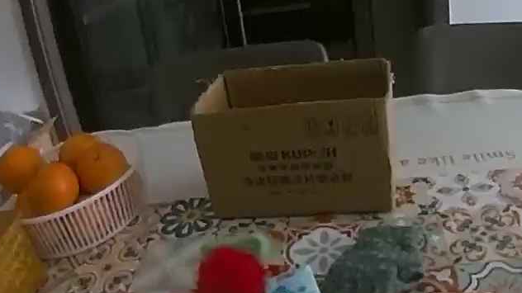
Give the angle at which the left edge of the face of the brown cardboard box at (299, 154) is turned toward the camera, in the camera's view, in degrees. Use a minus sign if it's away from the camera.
-11
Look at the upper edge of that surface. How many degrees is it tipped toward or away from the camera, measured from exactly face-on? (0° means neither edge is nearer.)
toward by 30°
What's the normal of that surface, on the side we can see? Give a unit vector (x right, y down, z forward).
x=-0.22, y=0.48, z=-0.85
